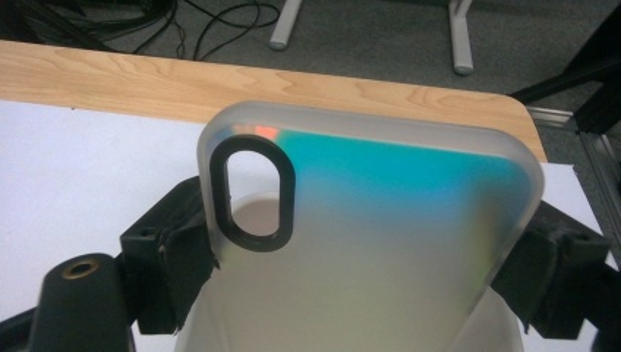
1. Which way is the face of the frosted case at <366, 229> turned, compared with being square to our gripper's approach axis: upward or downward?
down
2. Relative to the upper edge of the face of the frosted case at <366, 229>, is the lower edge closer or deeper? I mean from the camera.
deeper
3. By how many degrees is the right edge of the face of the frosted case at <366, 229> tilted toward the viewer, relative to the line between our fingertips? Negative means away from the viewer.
6
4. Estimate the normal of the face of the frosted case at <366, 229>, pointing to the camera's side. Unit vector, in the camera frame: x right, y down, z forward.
[-0.09, 0.48, -0.87]
